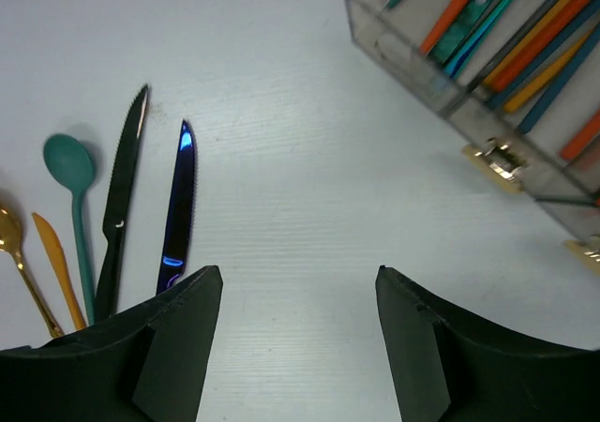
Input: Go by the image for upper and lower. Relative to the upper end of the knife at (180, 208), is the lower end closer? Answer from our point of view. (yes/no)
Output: no
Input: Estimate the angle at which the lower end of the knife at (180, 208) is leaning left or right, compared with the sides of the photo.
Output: left by 7°
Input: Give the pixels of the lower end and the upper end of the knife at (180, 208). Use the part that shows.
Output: (170, 294) and (191, 121)
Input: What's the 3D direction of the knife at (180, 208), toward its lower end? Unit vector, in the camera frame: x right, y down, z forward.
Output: x=-0.16, y=0.98, z=0.10
